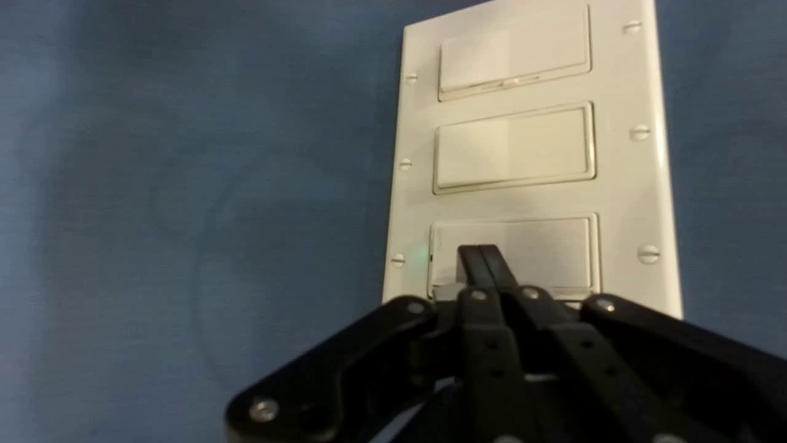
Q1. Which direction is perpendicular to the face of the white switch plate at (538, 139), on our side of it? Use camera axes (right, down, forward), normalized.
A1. x=-0.44, y=-0.28, z=-0.85

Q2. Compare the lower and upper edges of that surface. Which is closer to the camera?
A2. lower

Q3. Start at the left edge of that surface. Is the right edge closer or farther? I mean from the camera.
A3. closer

